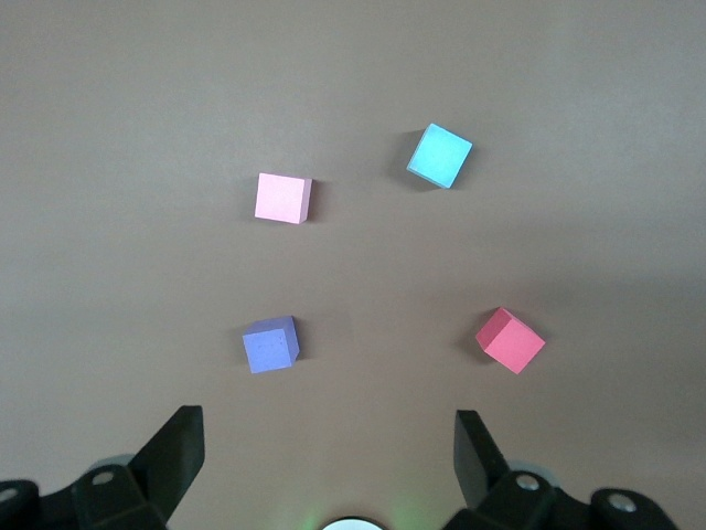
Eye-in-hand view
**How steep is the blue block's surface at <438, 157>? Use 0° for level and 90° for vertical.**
1 degree

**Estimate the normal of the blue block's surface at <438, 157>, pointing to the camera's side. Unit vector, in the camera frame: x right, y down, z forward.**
[-0.07, 0.18, -0.98]

